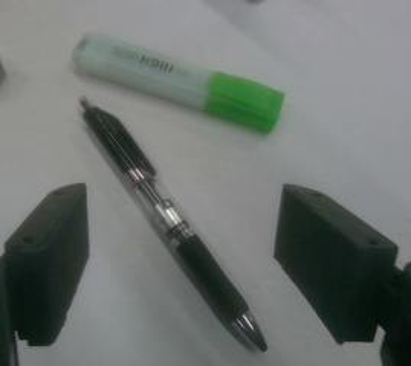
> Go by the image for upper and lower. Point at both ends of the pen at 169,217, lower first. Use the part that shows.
260,353 and 86,95
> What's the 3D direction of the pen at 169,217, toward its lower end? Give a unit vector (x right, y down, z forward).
(0.58, 0.78, -0.24)
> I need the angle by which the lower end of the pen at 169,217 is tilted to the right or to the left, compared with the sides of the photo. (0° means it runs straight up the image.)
34° right
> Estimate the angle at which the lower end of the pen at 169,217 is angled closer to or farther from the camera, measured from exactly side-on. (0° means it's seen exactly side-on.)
16° closer
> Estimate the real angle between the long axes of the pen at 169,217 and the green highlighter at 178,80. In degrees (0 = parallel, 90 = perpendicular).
36°
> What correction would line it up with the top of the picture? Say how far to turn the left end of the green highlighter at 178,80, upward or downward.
Turn it 18° down
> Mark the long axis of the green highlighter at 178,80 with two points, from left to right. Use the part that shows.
74,48 and 280,113
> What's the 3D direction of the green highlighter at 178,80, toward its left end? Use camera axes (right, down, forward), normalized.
(-0.94, -0.34, -0.02)
